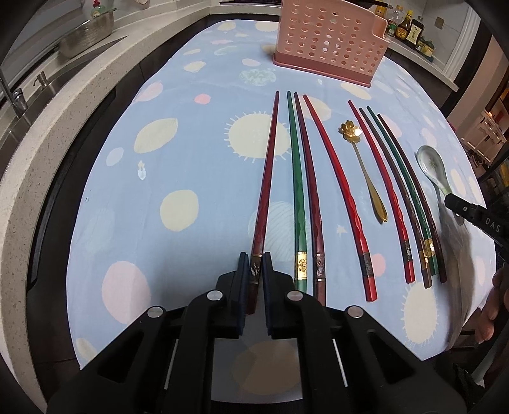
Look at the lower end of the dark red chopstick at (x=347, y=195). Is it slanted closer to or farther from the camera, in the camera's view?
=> closer
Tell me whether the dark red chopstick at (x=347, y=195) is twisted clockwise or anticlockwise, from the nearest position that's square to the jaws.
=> anticlockwise
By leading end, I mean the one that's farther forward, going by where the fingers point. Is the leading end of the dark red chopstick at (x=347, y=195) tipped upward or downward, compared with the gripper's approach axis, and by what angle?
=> up by 50 degrees
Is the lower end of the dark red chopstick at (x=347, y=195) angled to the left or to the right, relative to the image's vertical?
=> right
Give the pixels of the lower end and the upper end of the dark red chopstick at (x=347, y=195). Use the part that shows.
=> (x=372, y=301) and (x=303, y=95)
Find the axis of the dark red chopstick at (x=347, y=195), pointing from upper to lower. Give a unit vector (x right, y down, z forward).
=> [0.11, 0.90, -0.41]
